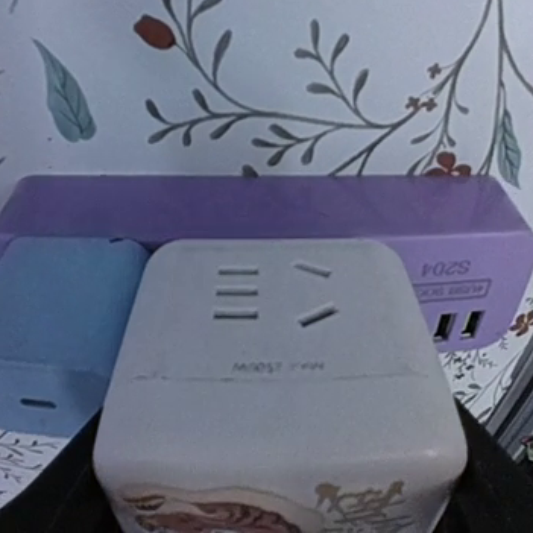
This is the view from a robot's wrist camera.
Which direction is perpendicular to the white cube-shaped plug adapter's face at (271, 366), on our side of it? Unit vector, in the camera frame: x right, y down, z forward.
(0.00, -0.81, -0.58)

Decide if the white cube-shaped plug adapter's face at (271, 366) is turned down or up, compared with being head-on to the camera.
Up

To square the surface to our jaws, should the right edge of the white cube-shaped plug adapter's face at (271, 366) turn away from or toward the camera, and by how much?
Turn it toward the camera by 1 degree

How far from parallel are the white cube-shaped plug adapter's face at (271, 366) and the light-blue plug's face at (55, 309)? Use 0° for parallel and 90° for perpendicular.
7 degrees

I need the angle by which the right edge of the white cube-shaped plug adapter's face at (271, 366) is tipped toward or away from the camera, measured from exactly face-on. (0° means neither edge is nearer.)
0 degrees

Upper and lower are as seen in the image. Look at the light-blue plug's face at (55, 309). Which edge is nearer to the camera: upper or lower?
Lower

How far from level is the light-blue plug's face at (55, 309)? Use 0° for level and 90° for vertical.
89 degrees

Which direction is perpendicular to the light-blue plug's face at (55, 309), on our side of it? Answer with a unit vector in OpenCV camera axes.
(-0.01, -0.74, -0.68)

